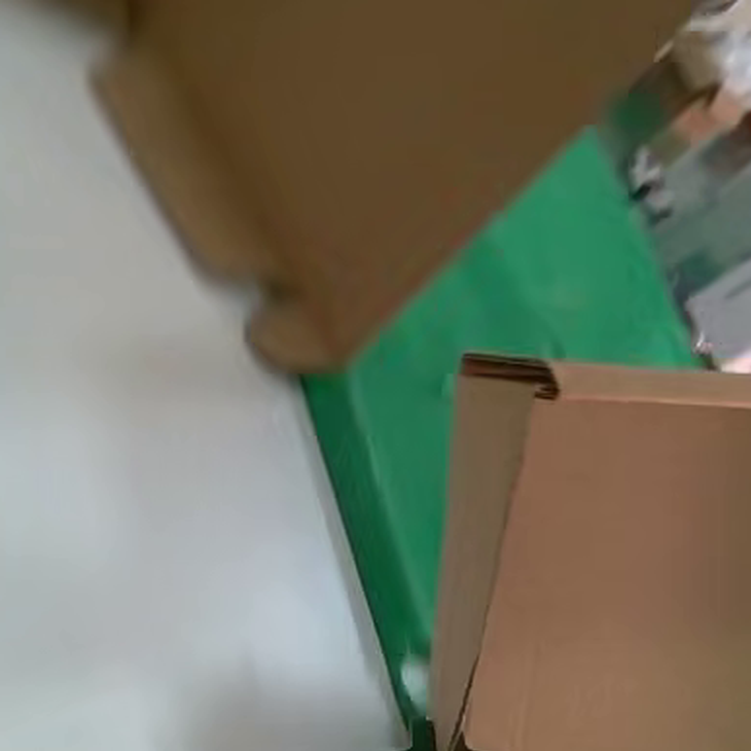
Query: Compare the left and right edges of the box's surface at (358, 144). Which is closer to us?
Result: Right
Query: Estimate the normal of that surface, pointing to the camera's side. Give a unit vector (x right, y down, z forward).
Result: (-0.65, 0.14, -0.75)
